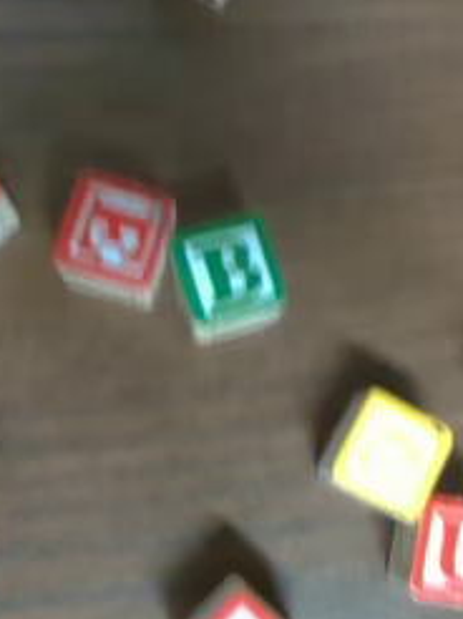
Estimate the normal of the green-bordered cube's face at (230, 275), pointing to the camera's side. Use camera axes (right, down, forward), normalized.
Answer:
[0.06, -0.16, -0.99]
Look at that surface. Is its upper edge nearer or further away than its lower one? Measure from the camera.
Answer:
Further away
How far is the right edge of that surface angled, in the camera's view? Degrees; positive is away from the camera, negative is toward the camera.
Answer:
4
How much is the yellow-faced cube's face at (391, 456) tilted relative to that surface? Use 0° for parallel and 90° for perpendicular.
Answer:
1 deg
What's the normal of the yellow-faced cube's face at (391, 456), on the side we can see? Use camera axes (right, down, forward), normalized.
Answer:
[0.06, -0.14, -0.99]
